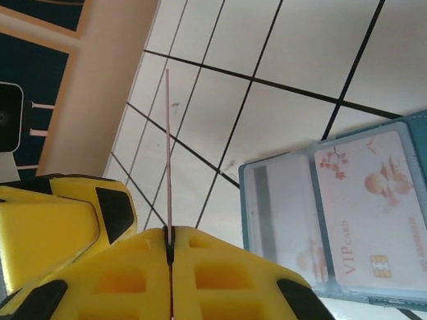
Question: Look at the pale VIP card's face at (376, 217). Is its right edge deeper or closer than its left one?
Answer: closer

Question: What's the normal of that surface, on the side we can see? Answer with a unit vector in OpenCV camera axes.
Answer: [-0.77, -0.17, -0.62]

